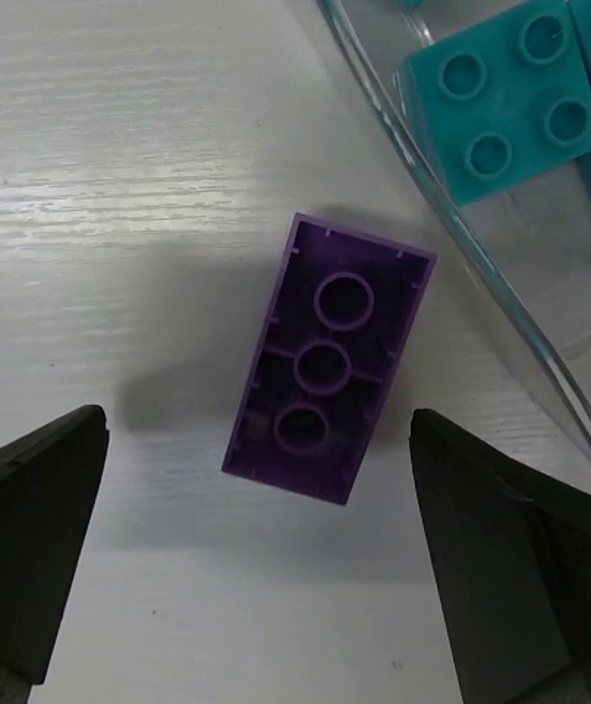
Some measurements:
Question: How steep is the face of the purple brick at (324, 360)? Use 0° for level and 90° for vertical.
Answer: 3°.

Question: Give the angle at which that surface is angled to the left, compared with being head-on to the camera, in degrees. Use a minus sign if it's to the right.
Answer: 1

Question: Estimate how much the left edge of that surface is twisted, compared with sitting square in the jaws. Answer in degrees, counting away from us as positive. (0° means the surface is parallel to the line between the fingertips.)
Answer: 5

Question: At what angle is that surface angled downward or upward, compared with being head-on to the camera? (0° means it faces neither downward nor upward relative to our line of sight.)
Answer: Down by 17°.

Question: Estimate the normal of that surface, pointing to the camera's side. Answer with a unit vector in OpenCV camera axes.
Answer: x=-0.07, y=0.28, z=-0.96

